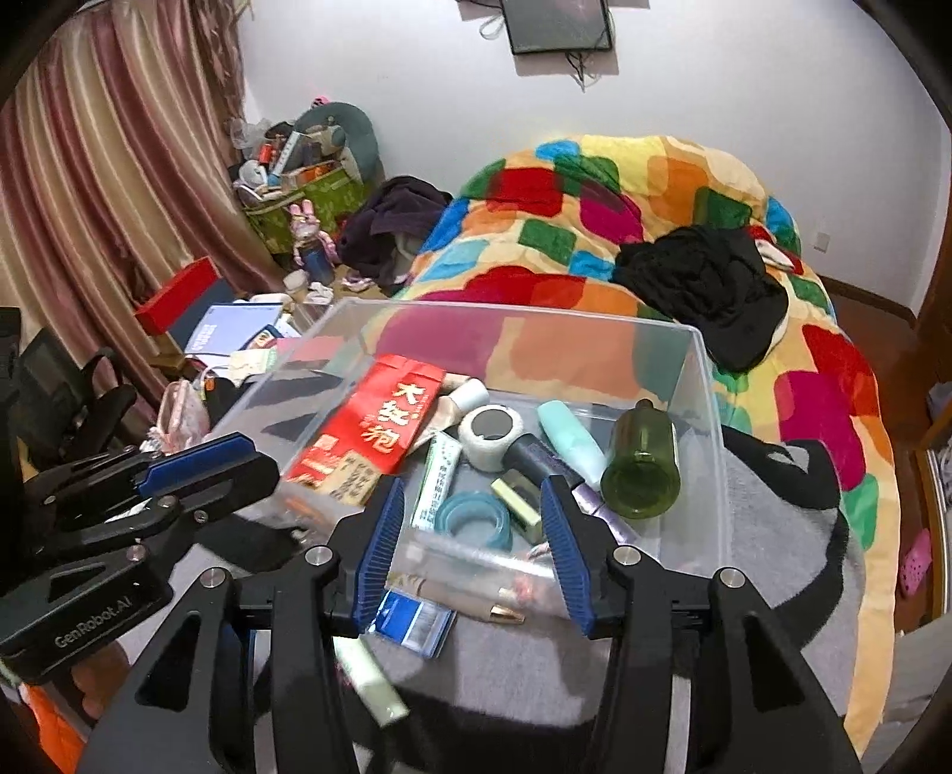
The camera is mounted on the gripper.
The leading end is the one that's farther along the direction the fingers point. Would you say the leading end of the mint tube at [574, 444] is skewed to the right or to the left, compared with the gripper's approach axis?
to the left
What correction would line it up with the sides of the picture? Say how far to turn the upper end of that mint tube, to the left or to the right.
turn it to the right by 37°
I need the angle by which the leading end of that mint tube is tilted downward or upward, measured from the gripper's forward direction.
upward by 21°
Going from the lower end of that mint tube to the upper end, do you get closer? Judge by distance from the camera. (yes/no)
no
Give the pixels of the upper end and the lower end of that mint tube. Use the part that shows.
[543, 402] and [605, 486]
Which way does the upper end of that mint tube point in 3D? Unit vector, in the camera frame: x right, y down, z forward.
[-0.32, -0.54, 0.78]
